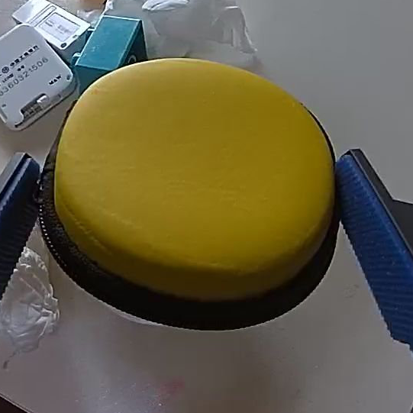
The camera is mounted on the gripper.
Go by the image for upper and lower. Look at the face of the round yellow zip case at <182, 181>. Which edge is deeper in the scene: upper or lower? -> upper
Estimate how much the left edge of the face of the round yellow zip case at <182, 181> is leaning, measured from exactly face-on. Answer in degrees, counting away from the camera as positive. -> -5
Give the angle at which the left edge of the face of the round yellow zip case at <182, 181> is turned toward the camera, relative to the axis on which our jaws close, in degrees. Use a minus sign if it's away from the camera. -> 4
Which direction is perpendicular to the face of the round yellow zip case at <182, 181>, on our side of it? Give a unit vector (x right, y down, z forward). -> (0.11, -0.50, -0.86)
